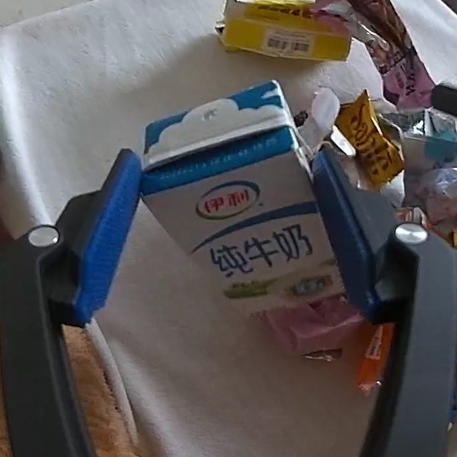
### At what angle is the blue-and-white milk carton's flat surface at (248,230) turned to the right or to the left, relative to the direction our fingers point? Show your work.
Normal (right, down, forward): [0.04, 0.76, -0.65]
Fingers: [-0.01, -0.64, 0.77]
Result: to the right by 2°

